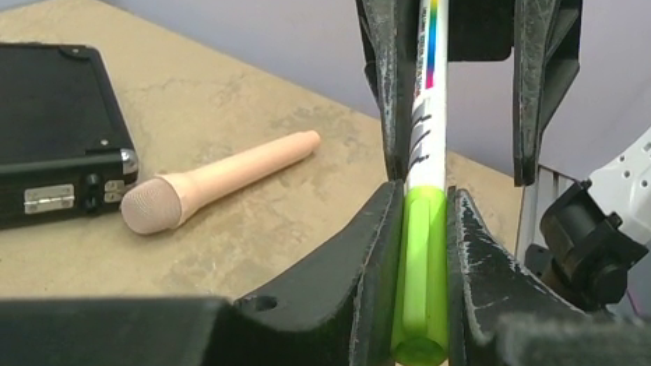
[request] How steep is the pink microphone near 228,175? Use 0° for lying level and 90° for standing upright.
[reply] 6 deg
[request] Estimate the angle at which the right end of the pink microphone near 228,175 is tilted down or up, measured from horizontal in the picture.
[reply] up by 23 deg
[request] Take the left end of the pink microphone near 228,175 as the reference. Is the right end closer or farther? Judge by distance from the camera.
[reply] farther
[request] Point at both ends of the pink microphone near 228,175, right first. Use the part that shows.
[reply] 319,136 and 124,219
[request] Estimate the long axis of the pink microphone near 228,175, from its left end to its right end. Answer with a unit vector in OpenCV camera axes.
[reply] (0.57, -0.32, 0.75)
